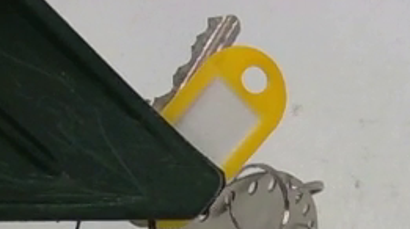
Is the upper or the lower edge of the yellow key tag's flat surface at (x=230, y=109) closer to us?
Lower.
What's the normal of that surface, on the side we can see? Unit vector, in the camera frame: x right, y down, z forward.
x=0.16, y=-0.20, z=-0.97
